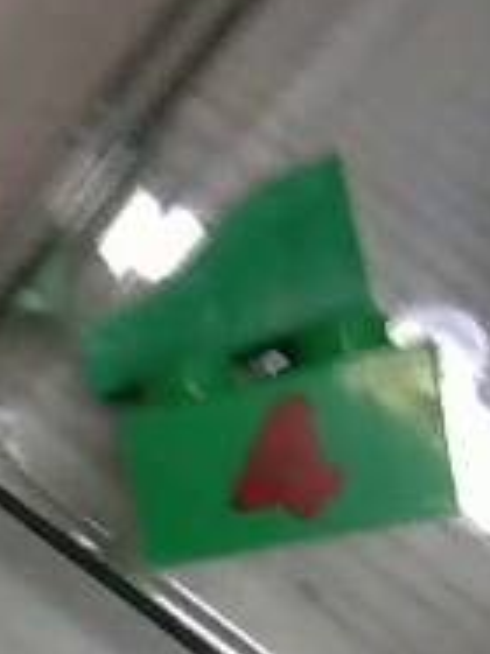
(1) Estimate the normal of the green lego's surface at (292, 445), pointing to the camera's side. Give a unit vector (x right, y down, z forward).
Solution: [0.06, -0.10, -0.99]
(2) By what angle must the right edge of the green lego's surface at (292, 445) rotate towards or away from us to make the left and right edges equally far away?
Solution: turn it towards us by 5 degrees
